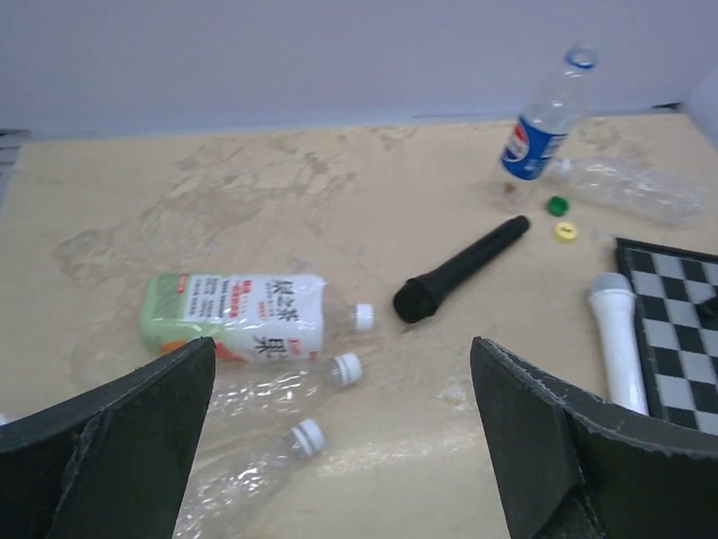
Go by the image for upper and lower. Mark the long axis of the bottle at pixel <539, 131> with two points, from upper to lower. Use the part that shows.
<590, 45> and <495, 204>
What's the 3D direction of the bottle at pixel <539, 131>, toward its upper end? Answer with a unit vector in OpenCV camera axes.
x=0.16, y=-0.56, z=-0.81
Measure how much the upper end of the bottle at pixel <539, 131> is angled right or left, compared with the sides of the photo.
31° right
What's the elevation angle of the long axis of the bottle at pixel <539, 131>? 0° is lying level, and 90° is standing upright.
86°
